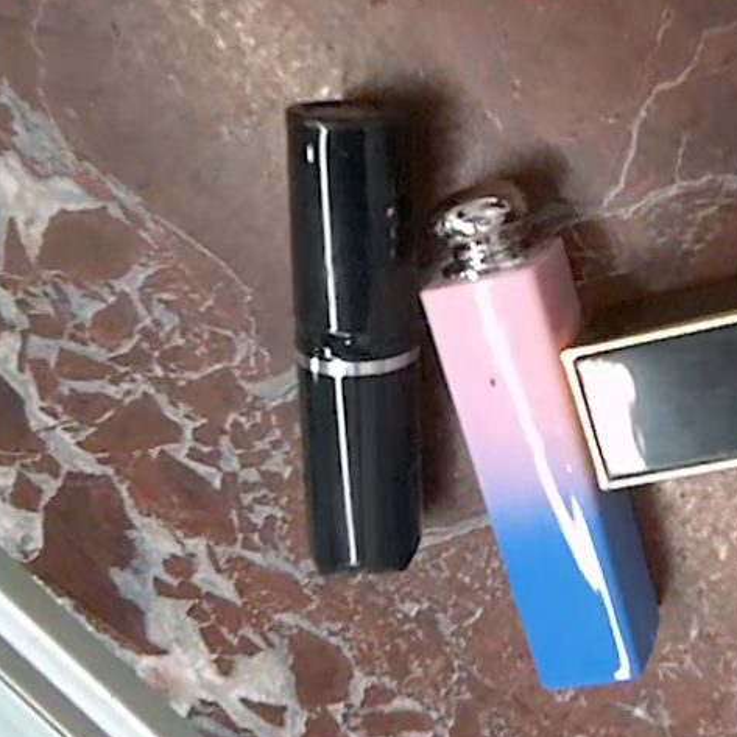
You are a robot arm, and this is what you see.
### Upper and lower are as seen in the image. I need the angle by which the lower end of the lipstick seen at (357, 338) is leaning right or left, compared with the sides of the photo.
3 deg right

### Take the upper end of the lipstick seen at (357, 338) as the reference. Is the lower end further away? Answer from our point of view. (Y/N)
Y

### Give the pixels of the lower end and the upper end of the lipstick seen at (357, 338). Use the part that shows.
(371, 573) and (343, 102)

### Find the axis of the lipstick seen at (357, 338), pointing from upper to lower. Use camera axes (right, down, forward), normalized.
(0.06, 0.95, 0.31)

